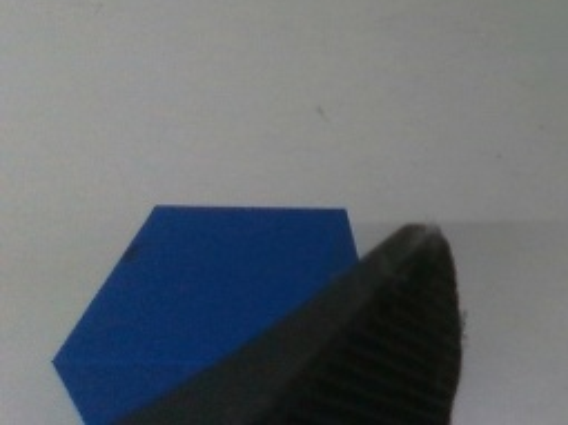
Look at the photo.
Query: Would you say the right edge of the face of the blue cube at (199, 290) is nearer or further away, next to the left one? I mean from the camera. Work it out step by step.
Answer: Normal (right, down, forward): [-0.23, -0.74, -0.64]
Result: nearer
